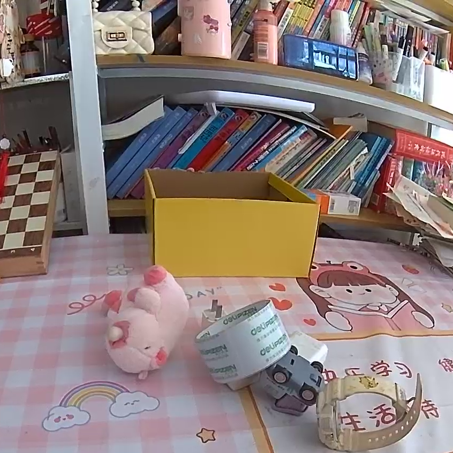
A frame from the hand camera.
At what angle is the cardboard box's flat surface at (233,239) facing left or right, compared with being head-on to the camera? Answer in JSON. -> {"direction": "right", "degrees": 14}
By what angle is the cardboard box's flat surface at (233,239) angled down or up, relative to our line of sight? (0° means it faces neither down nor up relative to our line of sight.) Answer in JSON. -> {"direction": "down", "degrees": 23}
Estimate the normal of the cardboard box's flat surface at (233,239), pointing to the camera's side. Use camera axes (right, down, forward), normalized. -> [0.22, 0.36, -0.91]
